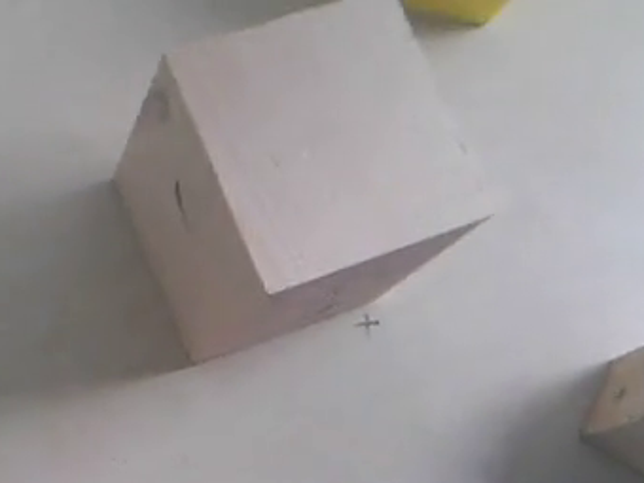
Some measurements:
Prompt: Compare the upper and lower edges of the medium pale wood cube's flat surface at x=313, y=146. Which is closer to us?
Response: the lower edge

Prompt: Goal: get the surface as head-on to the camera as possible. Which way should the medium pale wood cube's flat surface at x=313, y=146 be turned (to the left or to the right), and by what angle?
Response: turn it to the left by 24 deg

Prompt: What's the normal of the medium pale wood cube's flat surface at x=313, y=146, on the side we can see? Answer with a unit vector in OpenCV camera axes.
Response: (0.38, -0.35, -0.86)

